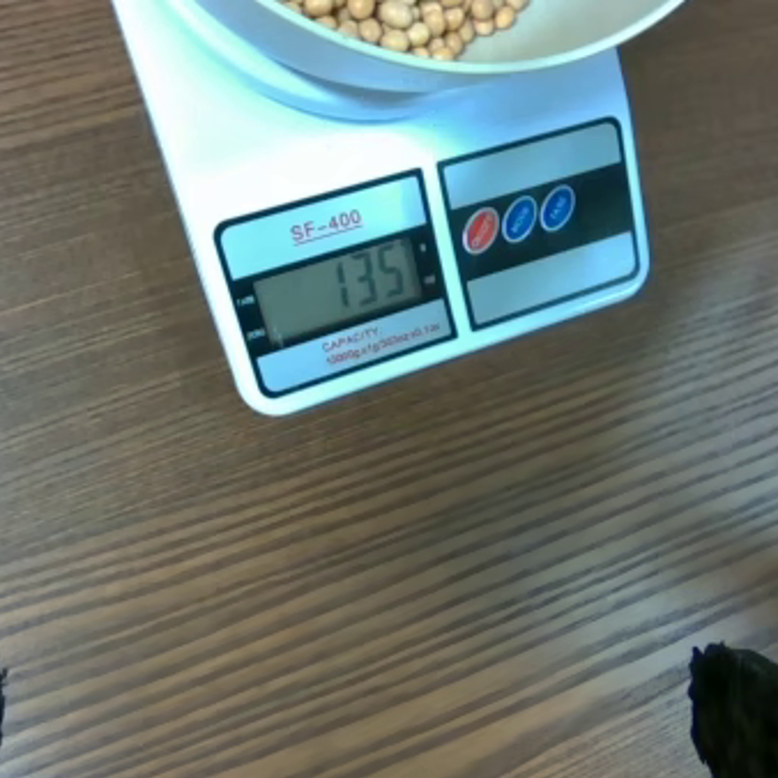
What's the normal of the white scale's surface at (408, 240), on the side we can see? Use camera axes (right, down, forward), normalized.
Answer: (0.32, 0.18, -0.93)
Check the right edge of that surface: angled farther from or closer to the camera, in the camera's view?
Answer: Farther.
